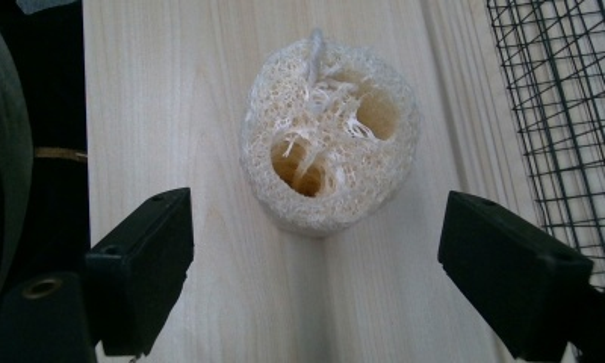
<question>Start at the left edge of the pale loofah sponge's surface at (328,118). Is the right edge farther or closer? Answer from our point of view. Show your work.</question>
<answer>Normal (right, down, forward): (0.13, -0.04, -0.99)
Result: Farther.</answer>
